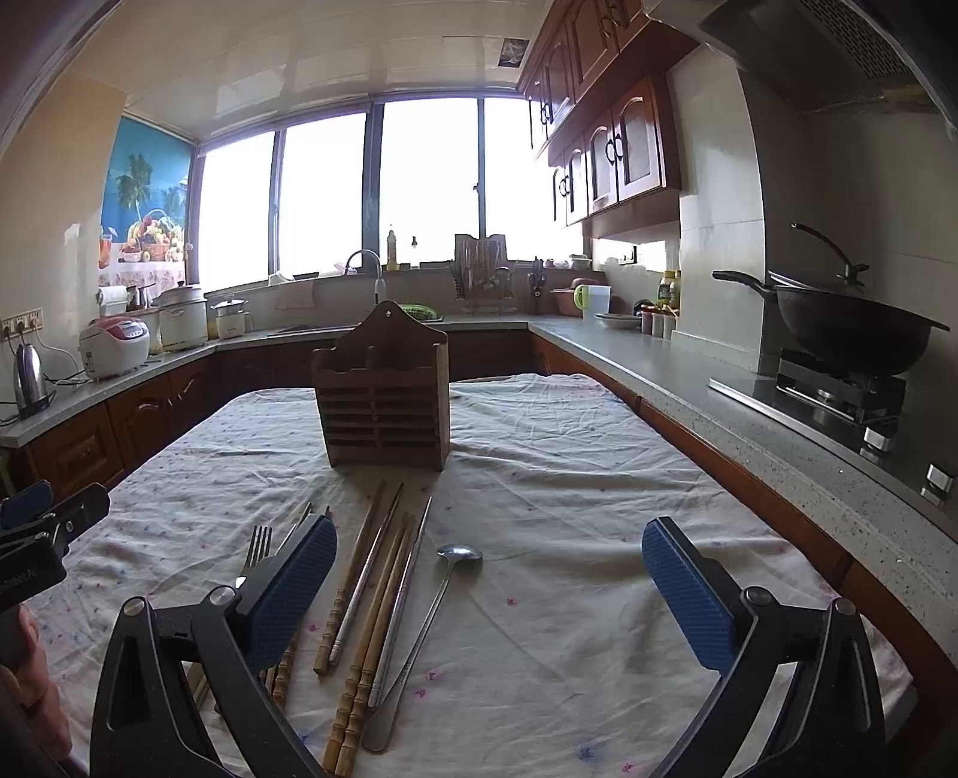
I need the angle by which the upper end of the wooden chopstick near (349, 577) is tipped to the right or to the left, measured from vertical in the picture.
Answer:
19 degrees to the right
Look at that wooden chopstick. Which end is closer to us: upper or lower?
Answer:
The lower end
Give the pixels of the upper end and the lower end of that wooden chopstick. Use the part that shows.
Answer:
(385, 480) and (317, 674)
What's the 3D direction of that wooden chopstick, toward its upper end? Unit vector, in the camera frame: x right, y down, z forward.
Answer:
x=0.05, y=-0.42, z=0.91
